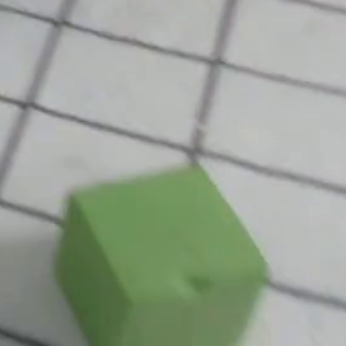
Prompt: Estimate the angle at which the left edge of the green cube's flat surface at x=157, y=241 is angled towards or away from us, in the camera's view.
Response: 11° towards.

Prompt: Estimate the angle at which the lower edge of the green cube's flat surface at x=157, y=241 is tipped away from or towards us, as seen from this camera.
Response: 38° towards.

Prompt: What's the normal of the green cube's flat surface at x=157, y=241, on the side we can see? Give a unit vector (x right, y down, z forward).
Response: [0.16, -0.65, -0.74]

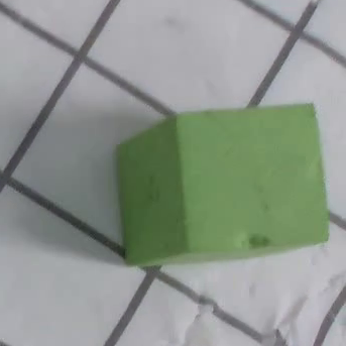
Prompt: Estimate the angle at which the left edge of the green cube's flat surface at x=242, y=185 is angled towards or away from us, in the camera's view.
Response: 28° towards.

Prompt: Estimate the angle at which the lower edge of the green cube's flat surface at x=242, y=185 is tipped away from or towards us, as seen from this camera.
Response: 12° towards.

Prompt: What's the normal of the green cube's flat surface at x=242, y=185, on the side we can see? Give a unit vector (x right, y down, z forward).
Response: [0.41, -0.20, -0.89]

